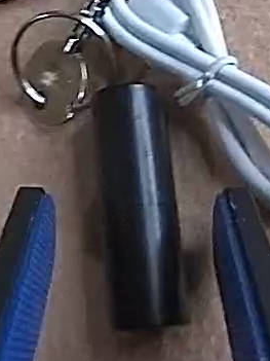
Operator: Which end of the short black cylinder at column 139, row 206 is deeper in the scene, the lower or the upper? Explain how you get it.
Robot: Ends: upper column 126, row 83; lower column 152, row 329
Axis, lower to upper (right, down, forward): (-0.10, -0.98, 0.18)
Result: The upper end.
